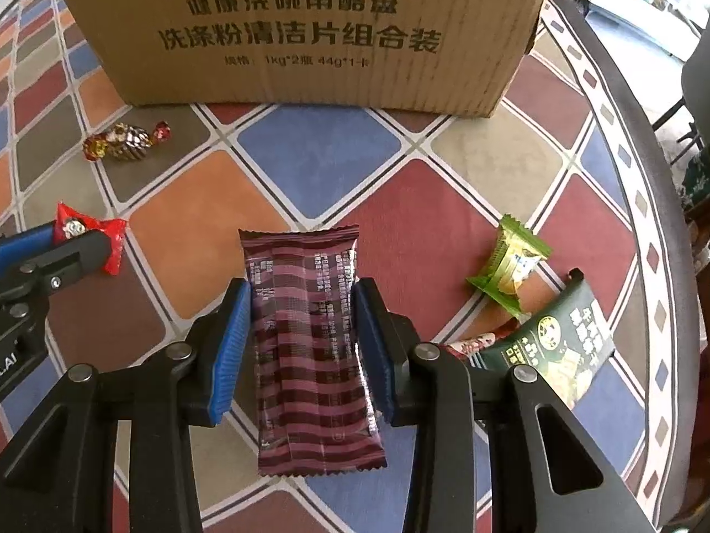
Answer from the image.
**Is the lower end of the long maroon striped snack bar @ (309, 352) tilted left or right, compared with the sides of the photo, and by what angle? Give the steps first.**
Ends: lower (315, 476); upper (302, 226)
Result: right by 3°

